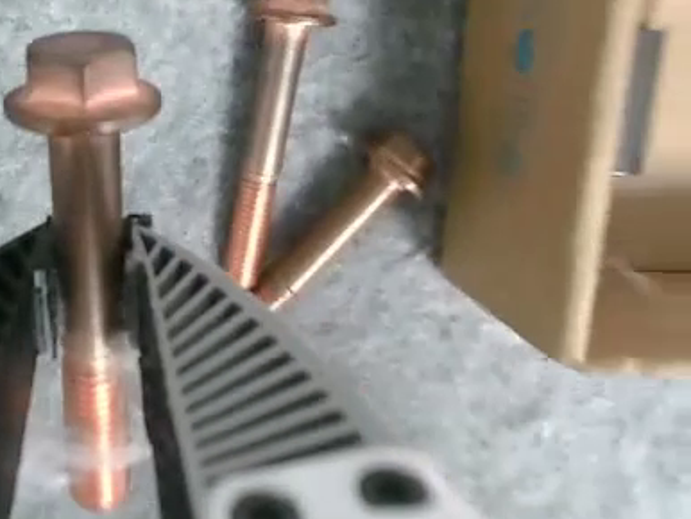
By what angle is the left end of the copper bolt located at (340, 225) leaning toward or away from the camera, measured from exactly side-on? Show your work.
Ends: left (263, 301); right (419, 147)
Axis, right to left (right, down, forward): (-0.70, 0.70, 0.14)
Result: 7° away from the camera
